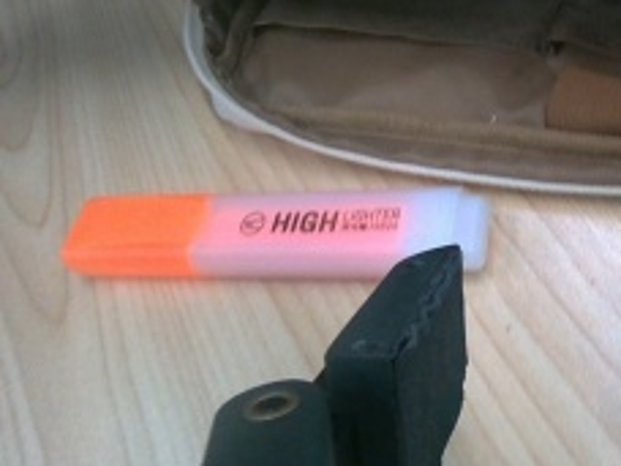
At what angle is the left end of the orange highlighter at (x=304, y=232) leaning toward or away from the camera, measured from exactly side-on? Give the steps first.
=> Ends: left (x=62, y=250); right (x=489, y=218)
Axis, right to left (right, down, forward): (-0.87, 0.08, 0.49)
Result: 33 degrees away.
